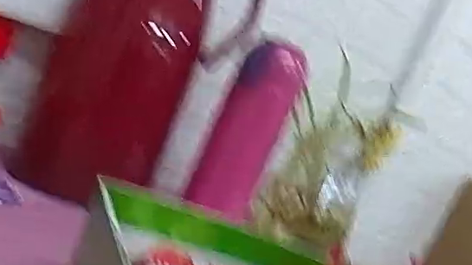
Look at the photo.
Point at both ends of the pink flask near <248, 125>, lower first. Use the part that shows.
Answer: <213, 211> and <283, 40>
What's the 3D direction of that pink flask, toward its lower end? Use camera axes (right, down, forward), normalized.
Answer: (-0.37, 0.92, 0.12)
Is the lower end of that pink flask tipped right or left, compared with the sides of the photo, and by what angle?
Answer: left by 22 degrees
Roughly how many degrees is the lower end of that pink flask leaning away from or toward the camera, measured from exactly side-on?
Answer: away by 6 degrees
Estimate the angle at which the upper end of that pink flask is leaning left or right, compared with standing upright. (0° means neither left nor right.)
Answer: left by 2 degrees
